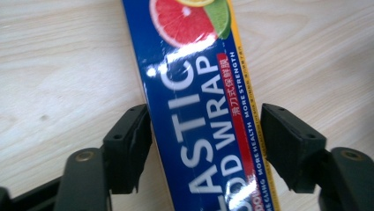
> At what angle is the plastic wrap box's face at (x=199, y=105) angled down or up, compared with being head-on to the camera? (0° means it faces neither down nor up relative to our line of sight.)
3° up.
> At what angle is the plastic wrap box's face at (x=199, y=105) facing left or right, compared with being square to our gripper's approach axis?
8° right.
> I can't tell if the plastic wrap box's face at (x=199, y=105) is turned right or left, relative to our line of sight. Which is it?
Right.
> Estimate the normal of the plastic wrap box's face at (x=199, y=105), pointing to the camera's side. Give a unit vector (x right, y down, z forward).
(0.13, -0.05, -0.99)
